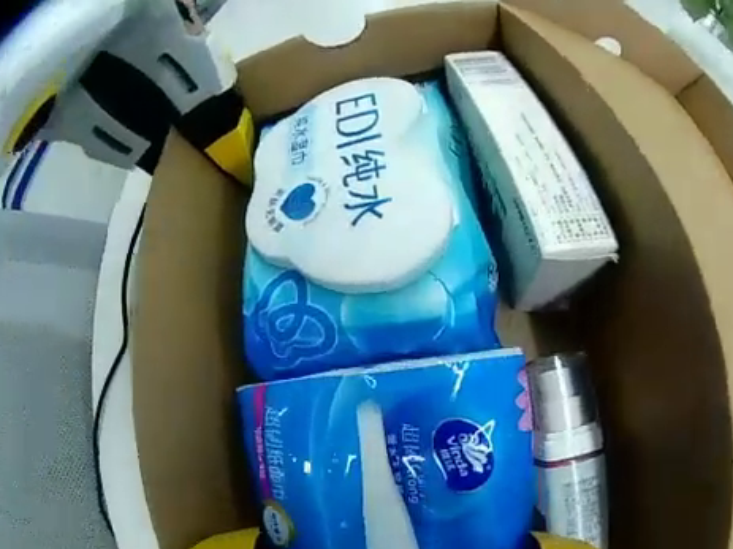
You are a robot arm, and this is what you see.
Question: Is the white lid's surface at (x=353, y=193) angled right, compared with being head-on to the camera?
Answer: No

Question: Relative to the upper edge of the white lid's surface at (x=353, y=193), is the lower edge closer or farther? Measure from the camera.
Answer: Closer

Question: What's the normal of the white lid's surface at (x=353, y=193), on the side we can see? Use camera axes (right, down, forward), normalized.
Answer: x=-0.26, y=-0.39, z=-0.88

